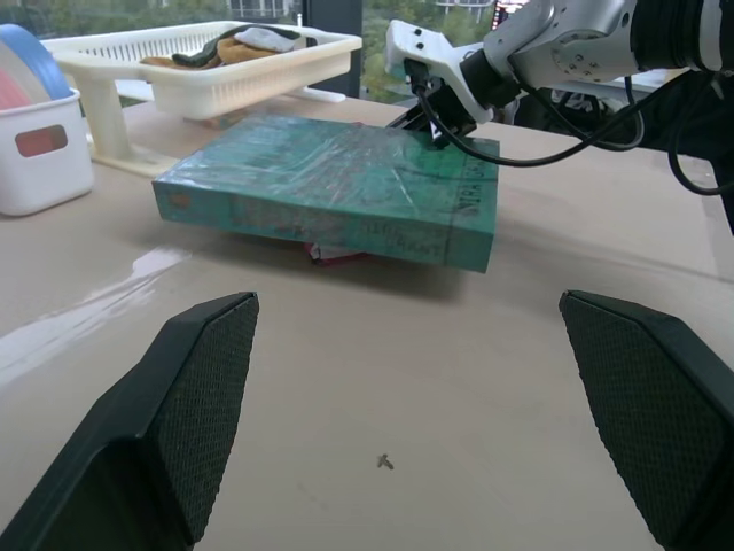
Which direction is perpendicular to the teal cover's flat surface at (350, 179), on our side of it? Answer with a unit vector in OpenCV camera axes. [0.04, -0.80, -0.60]
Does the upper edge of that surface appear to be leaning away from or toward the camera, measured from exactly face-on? away from the camera
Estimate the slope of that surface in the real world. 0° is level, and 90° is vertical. 3°
